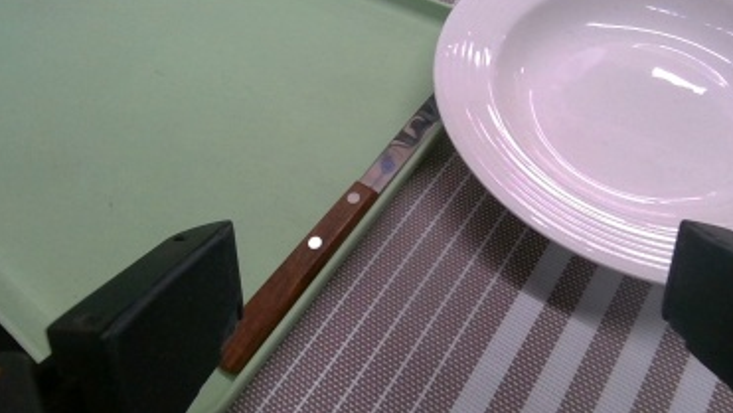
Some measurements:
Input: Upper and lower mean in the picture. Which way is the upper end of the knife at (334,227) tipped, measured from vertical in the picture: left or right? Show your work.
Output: Ends: upper (439,102); lower (219,366)
Result: right
